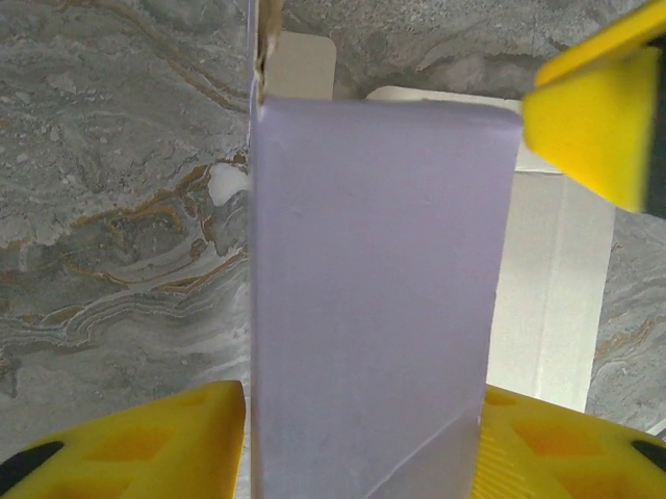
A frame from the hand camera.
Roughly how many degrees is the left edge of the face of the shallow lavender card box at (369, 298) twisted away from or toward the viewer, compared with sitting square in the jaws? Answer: toward by 12 deg
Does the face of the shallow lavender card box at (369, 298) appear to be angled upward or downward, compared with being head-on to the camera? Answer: down
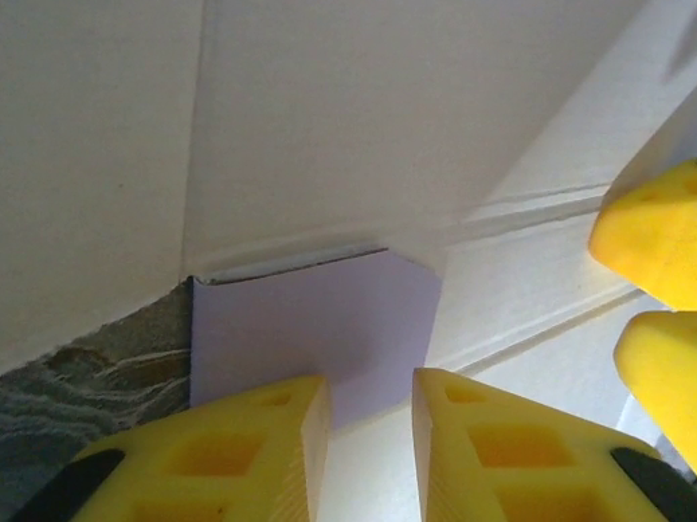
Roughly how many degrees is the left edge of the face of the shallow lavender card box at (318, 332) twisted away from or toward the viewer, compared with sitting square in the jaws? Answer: toward by 37 deg
